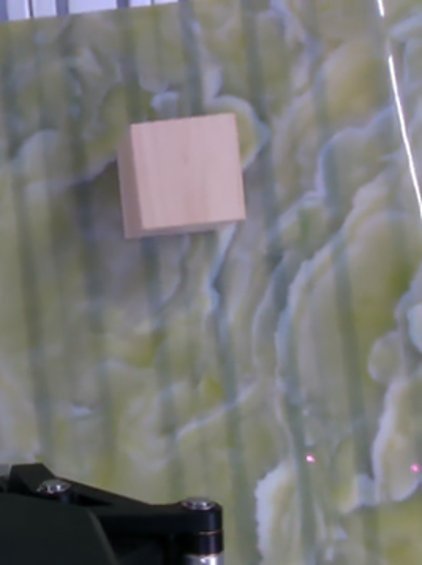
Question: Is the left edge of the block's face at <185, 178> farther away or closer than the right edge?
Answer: Closer

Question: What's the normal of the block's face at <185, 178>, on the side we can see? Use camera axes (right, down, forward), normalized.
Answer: (0.25, -0.01, -0.97)

